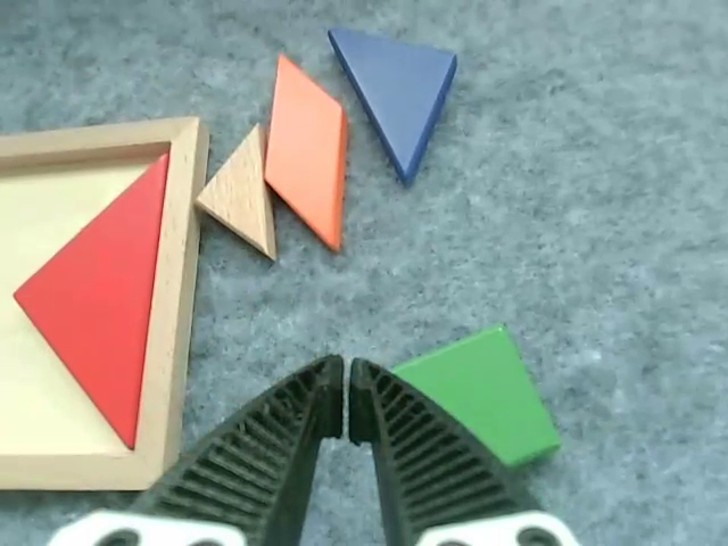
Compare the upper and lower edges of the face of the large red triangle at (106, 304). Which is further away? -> the upper edge
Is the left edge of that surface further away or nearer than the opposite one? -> further away
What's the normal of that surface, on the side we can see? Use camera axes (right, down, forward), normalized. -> [-0.15, -0.31, -0.94]
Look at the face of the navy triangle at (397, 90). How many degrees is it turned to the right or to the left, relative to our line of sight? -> 8° to the left
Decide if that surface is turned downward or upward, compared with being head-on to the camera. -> upward
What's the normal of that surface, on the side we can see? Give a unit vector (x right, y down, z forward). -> [-0.17, -0.29, -0.94]
